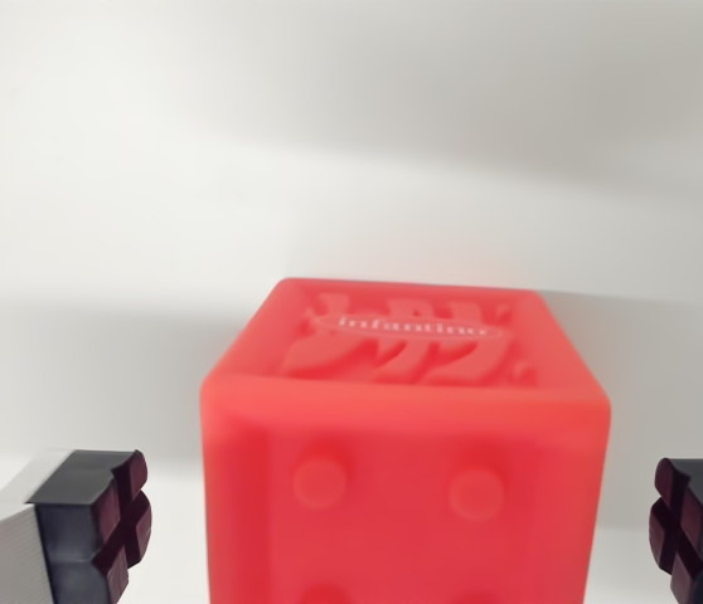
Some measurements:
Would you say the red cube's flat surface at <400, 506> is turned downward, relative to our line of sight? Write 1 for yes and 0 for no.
1

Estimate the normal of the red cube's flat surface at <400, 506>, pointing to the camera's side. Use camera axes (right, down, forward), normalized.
[-0.05, 0.27, -0.96]

